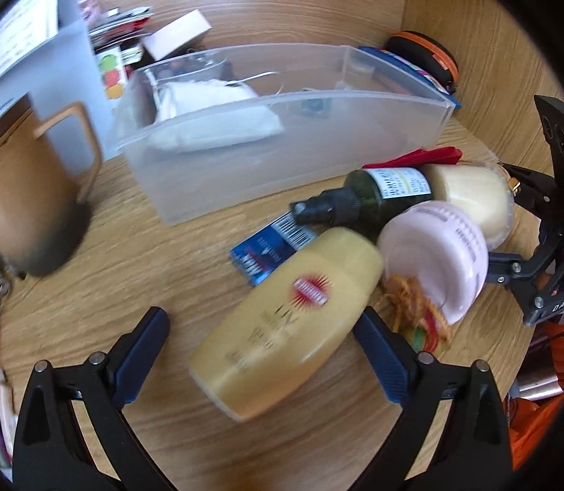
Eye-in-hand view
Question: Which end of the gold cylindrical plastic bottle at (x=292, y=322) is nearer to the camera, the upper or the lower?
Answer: the lower end

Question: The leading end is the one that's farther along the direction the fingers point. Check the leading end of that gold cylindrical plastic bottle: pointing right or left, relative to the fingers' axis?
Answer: right

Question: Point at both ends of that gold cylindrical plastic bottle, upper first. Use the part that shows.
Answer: (x=364, y=237) and (x=211, y=399)

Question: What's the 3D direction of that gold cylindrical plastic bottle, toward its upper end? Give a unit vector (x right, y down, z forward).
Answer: [0.67, -0.61, 0.42]

